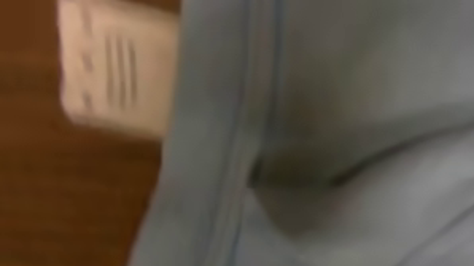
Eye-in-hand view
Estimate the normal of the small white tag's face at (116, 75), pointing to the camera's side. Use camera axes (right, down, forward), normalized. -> x=-0.27, y=0.13, z=-0.95
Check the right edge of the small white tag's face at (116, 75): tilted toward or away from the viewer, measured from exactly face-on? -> Toward.
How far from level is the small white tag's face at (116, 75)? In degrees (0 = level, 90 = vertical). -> 1°.
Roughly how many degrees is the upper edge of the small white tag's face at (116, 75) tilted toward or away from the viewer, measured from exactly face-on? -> 4° toward.
